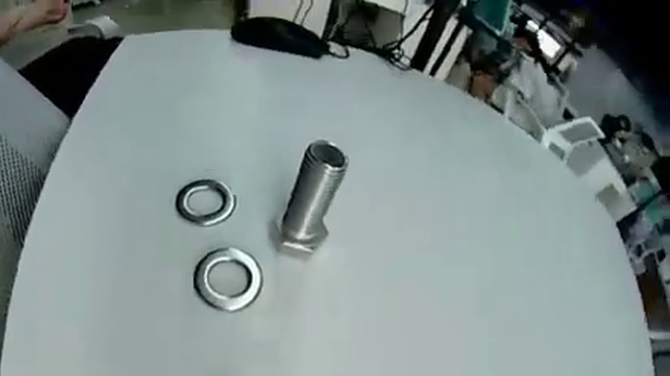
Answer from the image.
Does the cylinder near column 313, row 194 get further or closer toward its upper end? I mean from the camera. Closer.
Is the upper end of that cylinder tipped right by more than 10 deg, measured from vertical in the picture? Yes.
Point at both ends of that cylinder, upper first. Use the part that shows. column 331, row 143 and column 294, row 245
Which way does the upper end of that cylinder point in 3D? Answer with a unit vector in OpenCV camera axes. x=0.31, y=-0.69, z=-0.66
